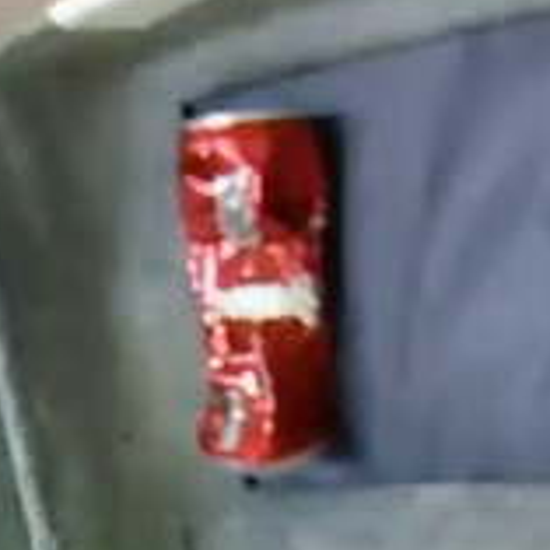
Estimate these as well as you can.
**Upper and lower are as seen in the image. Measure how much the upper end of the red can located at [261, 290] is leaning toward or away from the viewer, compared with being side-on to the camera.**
5 degrees toward

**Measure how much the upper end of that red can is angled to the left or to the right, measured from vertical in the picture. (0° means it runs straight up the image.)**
7 degrees left

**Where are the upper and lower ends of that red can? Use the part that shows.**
[238, 114] and [280, 466]

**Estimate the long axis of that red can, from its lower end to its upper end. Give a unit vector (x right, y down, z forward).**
[-0.11, -0.99, -0.08]

